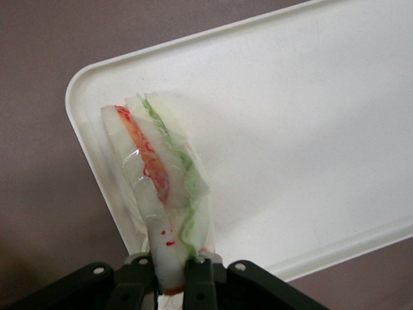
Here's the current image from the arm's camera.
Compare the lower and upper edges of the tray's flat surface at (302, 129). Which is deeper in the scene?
lower
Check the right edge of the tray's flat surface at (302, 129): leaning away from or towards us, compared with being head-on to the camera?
away
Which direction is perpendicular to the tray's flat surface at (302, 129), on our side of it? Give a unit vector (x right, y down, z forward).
[0.13, 0.21, -0.97]
